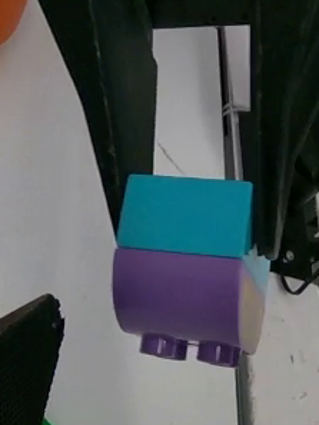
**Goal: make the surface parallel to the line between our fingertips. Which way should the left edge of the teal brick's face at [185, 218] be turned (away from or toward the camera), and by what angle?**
Turn it 8 degrees toward the camera

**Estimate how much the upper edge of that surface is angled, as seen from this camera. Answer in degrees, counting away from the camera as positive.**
15

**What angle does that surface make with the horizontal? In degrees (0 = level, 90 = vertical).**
44 degrees

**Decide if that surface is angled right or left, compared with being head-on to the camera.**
Left

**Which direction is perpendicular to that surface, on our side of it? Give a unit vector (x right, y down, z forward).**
[-0.24, -0.27, -0.93]

